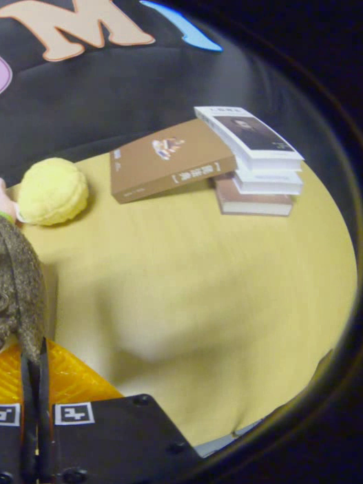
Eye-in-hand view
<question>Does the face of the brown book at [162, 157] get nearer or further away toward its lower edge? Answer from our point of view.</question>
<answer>nearer</answer>
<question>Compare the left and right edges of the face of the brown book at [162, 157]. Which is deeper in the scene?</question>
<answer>left</answer>
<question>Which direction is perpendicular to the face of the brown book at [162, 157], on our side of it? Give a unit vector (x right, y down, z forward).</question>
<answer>(-0.25, -0.45, -0.86)</answer>
